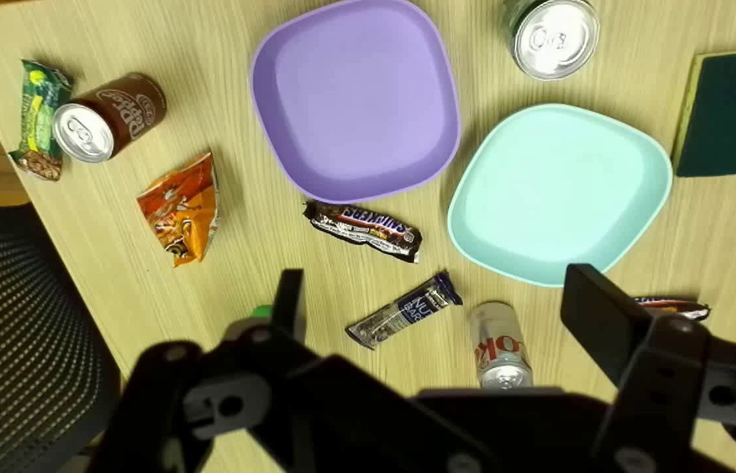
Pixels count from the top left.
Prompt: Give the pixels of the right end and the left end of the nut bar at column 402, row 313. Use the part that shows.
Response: column 454, row 282 and column 352, row 343

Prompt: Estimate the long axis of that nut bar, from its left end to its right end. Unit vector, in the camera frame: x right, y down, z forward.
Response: (0.74, -0.54, -0.40)

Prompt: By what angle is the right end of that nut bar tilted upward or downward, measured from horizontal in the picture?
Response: Up by 31°.

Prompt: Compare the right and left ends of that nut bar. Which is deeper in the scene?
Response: Left.

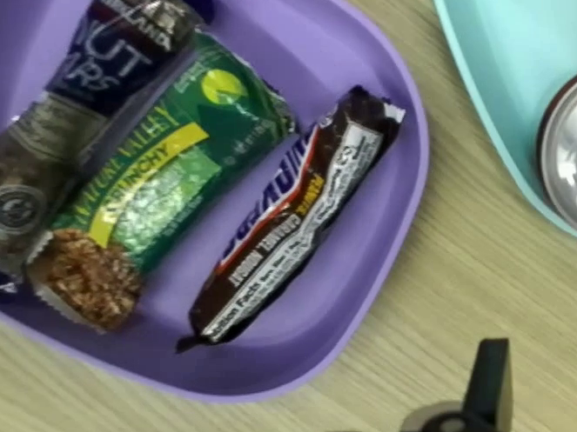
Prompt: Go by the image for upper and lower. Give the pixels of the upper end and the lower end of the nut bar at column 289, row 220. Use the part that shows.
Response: column 382, row 93 and column 189, row 356

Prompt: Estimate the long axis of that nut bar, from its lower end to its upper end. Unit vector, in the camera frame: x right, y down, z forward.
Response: (0.55, -0.79, -0.27)

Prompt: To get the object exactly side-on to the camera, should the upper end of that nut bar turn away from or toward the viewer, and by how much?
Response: Turn it away from the viewer by 17°.

